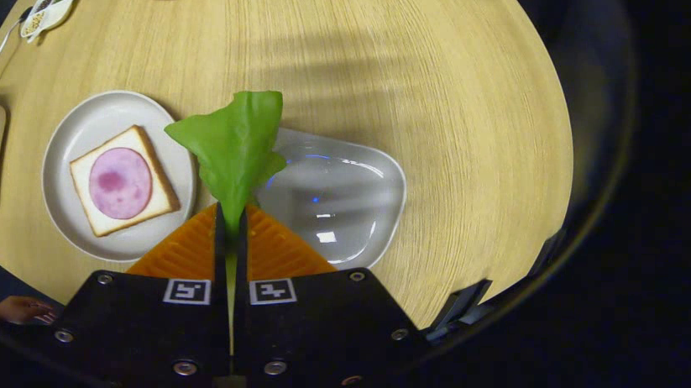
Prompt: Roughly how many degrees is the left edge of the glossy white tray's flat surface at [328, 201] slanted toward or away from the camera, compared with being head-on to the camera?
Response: toward the camera by 5°

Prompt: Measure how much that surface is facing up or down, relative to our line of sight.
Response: down by 4°

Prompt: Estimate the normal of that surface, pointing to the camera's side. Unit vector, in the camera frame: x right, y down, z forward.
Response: [0.15, 0.04, -0.99]

